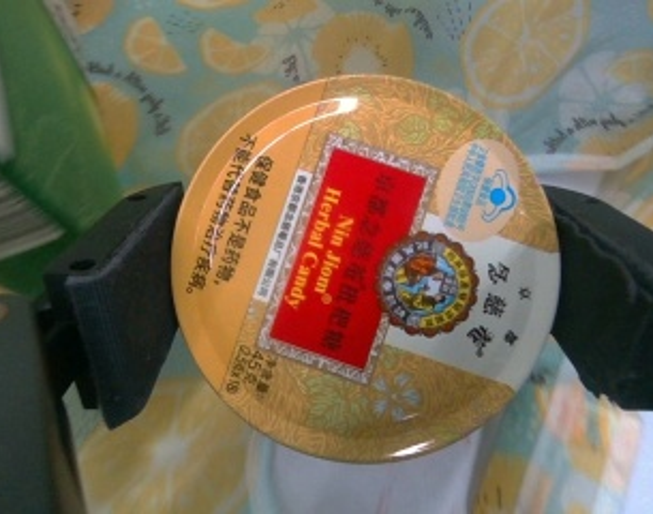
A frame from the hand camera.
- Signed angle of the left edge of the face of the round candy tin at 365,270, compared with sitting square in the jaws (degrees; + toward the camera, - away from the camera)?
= -1
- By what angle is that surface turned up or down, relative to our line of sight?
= Up by 1°.
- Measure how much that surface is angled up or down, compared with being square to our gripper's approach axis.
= Up by 21°.
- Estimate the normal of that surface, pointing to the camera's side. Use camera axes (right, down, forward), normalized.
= x=-0.02, y=-0.06, z=-1.00
